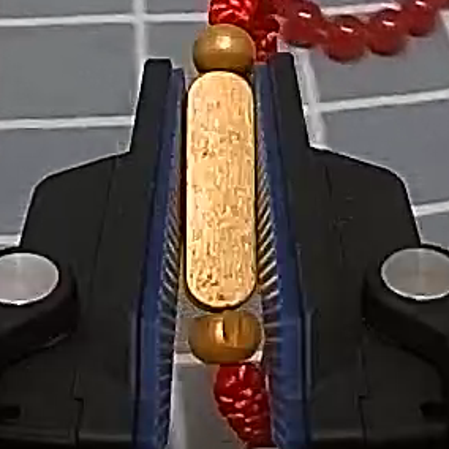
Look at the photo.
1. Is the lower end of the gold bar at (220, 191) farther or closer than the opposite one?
closer
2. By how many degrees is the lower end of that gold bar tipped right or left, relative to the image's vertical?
0 degrees
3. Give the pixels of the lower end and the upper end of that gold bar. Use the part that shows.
(220, 310) and (219, 71)
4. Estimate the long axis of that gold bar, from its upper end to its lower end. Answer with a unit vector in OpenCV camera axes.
[0.01, 0.91, -0.42]
